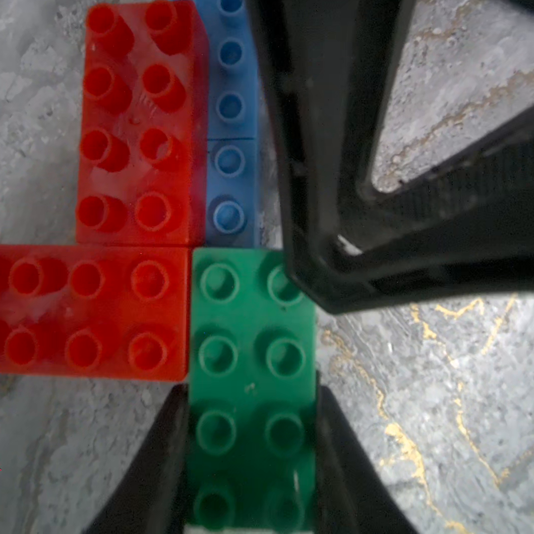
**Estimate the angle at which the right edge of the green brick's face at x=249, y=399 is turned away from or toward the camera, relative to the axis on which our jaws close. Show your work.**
Normal (right, down, forward): x=-0.04, y=0.02, z=-1.00
Line between the fingertips: x=1.00, y=-0.01, z=0.04
Result: toward by 4°

